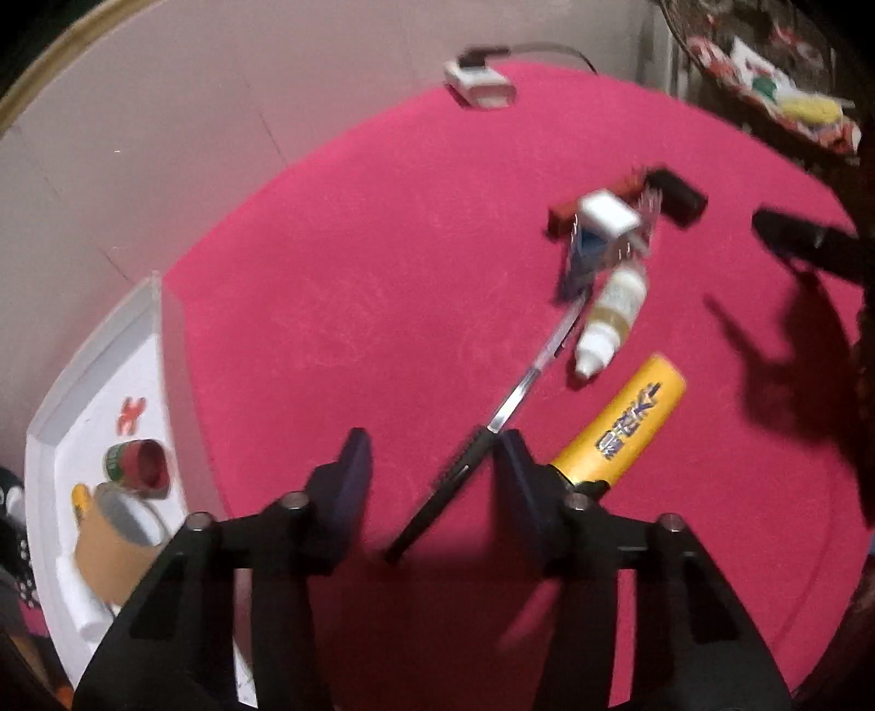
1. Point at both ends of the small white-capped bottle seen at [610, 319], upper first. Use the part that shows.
[634, 259] and [583, 378]
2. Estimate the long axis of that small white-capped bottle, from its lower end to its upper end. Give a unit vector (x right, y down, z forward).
x=0.55, y=-0.81, z=0.21
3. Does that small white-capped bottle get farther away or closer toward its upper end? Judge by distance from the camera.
farther away
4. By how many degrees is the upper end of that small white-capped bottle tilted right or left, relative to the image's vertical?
23 deg right
